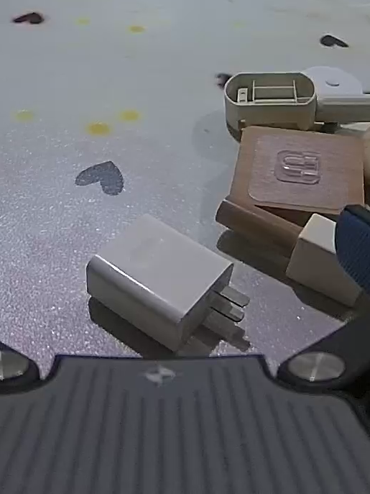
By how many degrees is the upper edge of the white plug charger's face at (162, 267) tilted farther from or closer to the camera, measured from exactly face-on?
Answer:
Farther by 40°.
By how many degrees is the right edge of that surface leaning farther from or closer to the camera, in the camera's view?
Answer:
Farther by 5°.
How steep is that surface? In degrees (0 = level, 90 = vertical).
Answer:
1°.
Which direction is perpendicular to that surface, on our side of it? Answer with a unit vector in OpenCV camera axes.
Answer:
(0.09, -0.67, -0.74)
